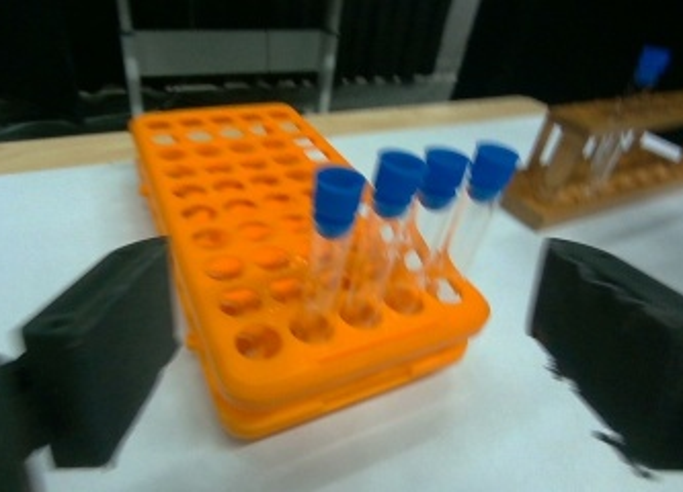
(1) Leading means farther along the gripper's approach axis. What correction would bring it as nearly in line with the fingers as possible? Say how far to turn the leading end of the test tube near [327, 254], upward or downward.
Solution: turn it 62° upward
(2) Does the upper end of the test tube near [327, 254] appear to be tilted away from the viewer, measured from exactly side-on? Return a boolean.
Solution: false
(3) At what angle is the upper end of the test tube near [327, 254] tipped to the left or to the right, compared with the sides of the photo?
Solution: 11° to the right
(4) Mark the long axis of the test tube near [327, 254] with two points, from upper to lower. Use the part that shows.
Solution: [344, 167] and [309, 342]
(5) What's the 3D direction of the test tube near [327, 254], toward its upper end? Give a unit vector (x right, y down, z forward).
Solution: x=0.16, y=-0.70, z=-0.70
